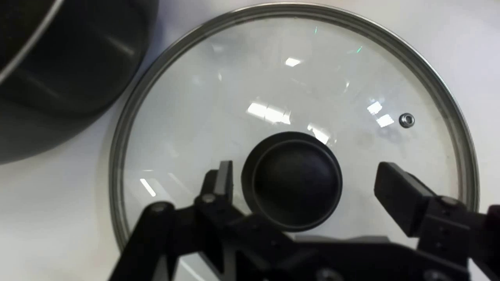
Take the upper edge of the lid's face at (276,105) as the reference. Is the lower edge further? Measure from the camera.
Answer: no
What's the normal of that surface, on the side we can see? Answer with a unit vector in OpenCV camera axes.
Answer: x=-0.06, y=-0.08, z=-0.99
